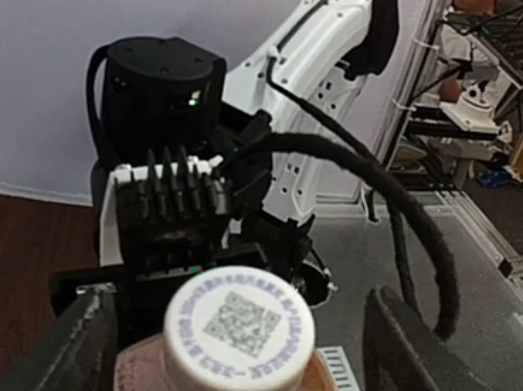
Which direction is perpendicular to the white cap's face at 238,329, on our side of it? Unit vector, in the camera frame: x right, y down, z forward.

x=0.18, y=-0.65, z=-0.74

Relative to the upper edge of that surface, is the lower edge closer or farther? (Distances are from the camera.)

closer

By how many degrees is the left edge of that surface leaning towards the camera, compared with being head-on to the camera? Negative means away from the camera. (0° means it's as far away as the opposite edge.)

9

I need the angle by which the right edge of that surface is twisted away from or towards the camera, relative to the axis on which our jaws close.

away from the camera by 8 degrees

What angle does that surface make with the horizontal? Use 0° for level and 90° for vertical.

13 degrees

